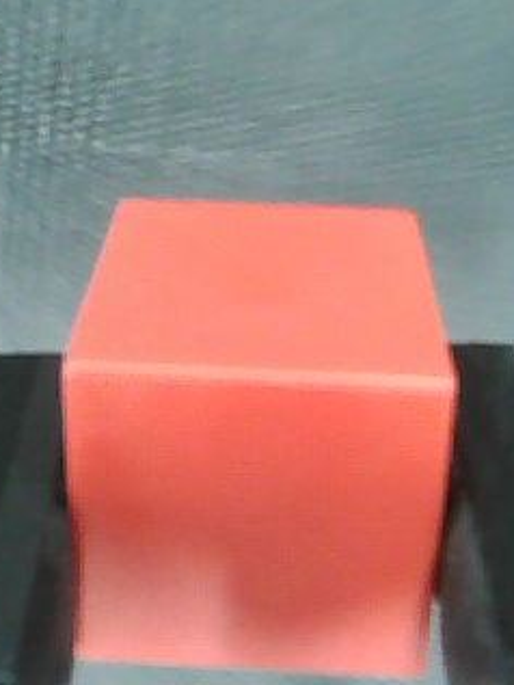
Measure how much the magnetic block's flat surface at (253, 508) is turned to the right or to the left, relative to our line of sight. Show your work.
Normal (right, down, forward): x=0.03, y=0.52, z=-0.86
Result: 2° right
